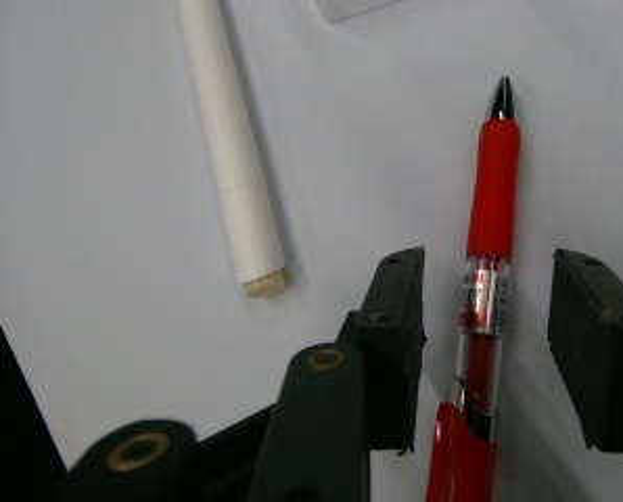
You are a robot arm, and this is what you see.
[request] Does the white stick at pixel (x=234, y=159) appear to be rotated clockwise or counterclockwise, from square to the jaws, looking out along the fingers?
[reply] Counterclockwise.
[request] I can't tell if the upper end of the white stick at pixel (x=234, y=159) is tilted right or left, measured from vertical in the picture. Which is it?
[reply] Left.
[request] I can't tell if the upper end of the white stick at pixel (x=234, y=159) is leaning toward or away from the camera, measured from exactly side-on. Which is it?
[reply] Away.
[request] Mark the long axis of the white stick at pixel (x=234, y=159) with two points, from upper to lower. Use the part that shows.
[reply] (x=198, y=0) and (x=265, y=296)
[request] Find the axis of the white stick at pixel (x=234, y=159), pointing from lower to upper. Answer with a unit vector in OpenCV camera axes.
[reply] (-0.23, -0.90, 0.37)
